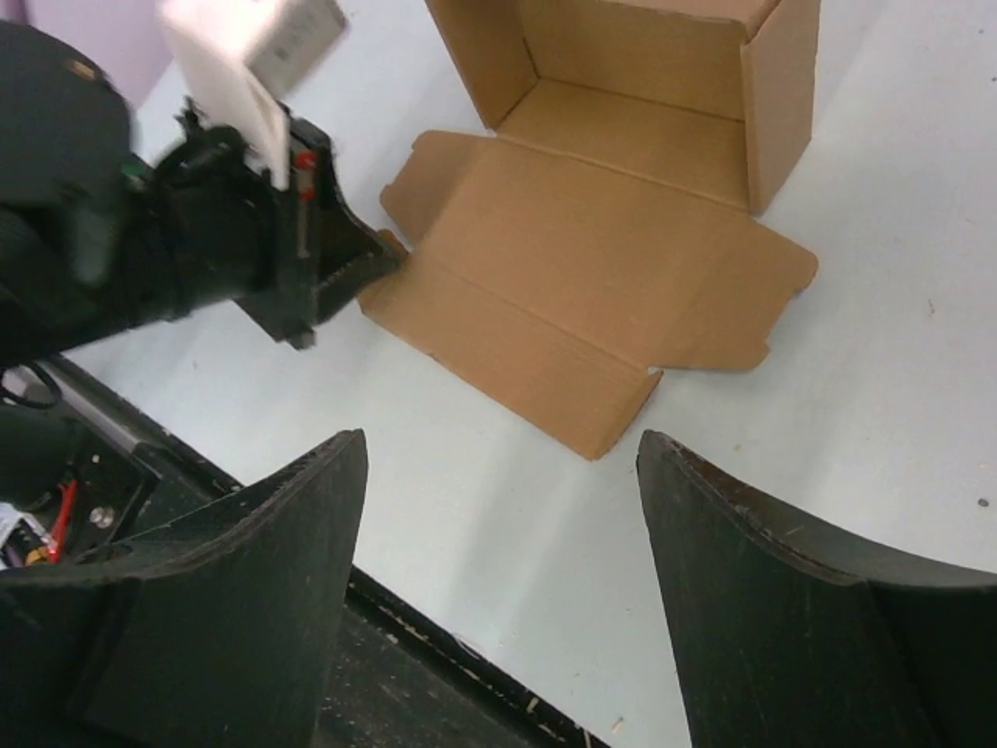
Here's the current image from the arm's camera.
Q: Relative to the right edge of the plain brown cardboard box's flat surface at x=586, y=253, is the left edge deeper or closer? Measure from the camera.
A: deeper
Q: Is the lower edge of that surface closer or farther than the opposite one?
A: closer
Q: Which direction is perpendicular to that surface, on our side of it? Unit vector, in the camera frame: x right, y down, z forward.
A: (-0.43, -0.36, -0.83)
